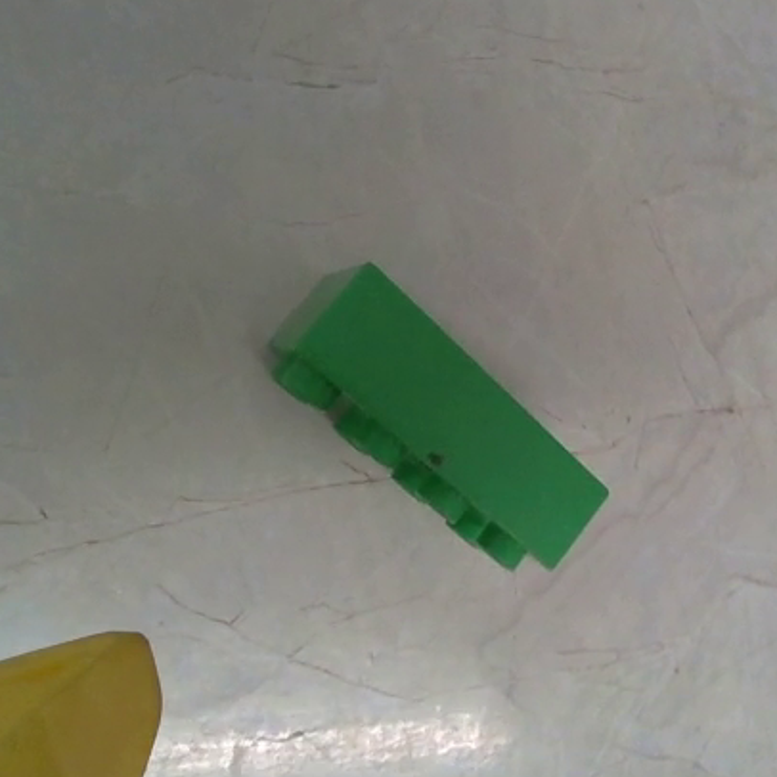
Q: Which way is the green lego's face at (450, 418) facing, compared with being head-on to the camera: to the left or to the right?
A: right
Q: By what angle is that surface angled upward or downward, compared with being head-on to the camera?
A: 5 degrees down
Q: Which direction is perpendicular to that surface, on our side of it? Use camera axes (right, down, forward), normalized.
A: (0.30, 0.05, -0.95)
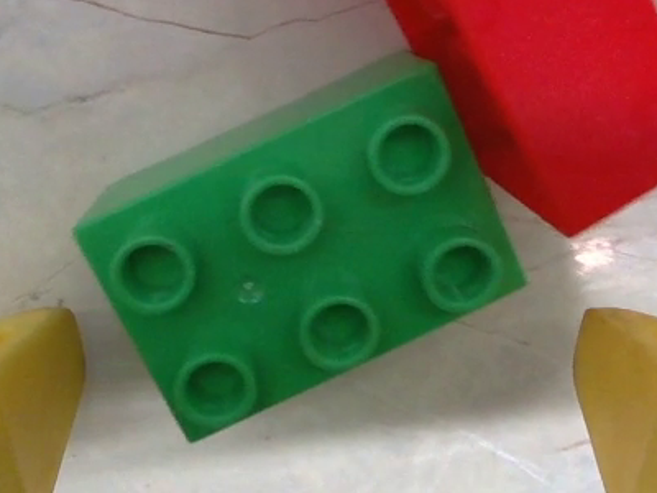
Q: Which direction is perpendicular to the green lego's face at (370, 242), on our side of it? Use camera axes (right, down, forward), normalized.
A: (0.09, 0.34, -0.93)
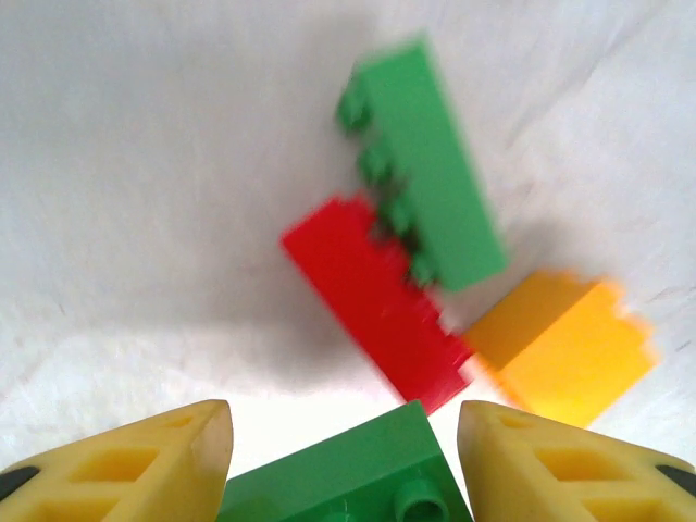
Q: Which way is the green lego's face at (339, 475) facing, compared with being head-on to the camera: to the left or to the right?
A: left
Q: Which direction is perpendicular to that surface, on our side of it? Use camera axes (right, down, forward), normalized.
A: (-0.38, -0.91, -0.19)
